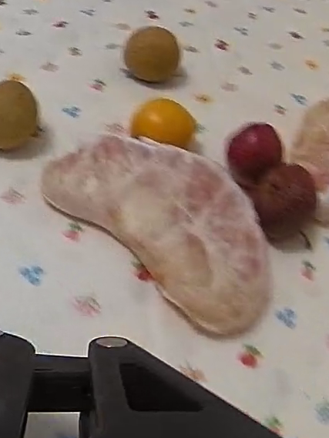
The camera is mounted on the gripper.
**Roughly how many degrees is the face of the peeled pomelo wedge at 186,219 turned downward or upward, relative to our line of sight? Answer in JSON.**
{"direction": "up", "degrees": 27}

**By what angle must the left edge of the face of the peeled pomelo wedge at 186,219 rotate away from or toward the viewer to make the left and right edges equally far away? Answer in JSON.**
{"turn": "toward", "degrees": 2}

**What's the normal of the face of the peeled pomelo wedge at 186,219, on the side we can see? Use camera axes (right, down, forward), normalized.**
x=-0.06, y=-0.45, z=-0.89

